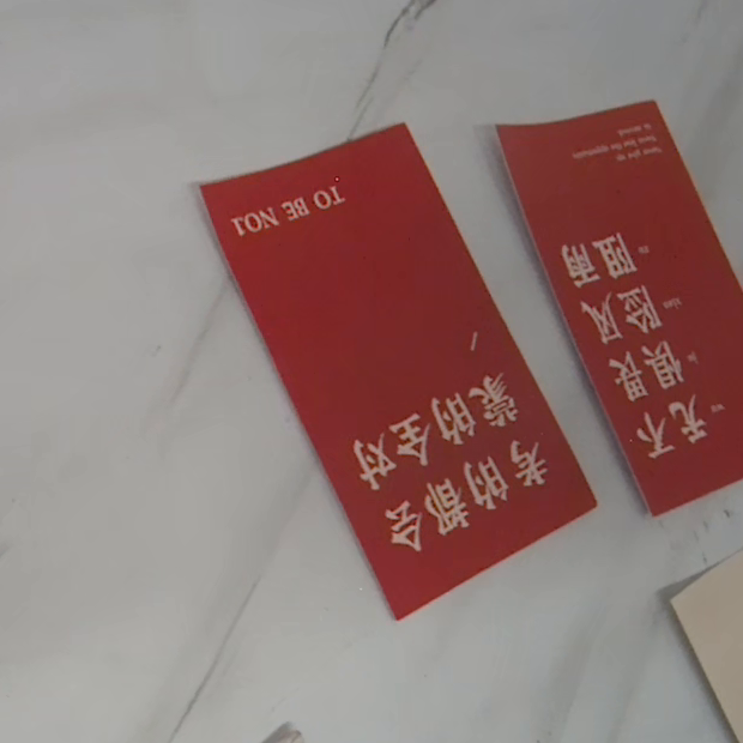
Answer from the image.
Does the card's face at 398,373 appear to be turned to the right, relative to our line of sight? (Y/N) Y
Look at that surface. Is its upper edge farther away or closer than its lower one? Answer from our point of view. Farther away
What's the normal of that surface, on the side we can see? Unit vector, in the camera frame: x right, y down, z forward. (0.58, -0.38, -0.73)
